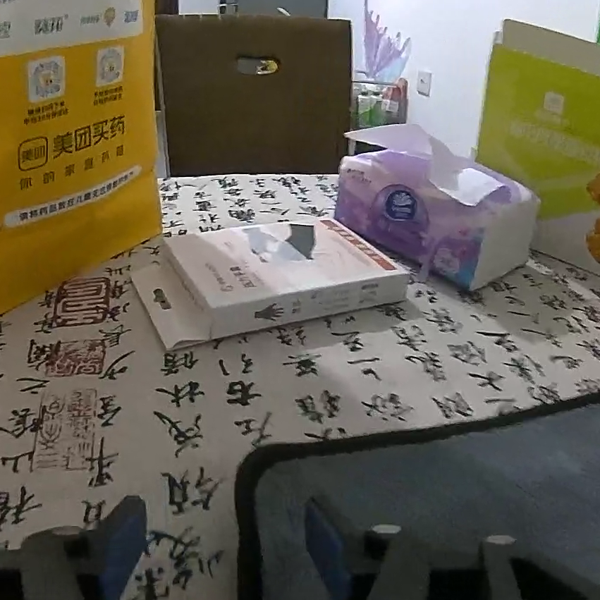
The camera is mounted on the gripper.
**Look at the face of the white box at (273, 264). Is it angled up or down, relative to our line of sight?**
Up

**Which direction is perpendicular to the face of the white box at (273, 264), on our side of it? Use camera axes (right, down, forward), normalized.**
(0.10, -0.85, -0.52)

